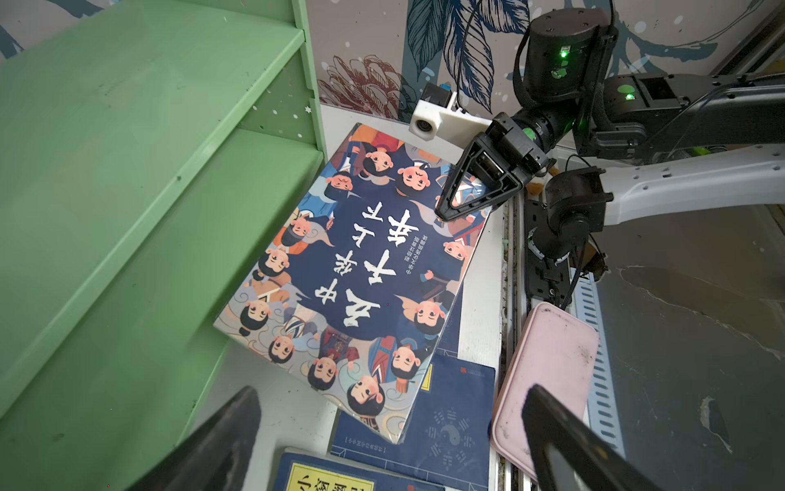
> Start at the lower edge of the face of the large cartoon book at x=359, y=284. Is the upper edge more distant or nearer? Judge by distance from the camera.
more distant
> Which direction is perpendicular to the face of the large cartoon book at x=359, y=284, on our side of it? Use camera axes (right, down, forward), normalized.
(0.05, -0.35, -0.94)
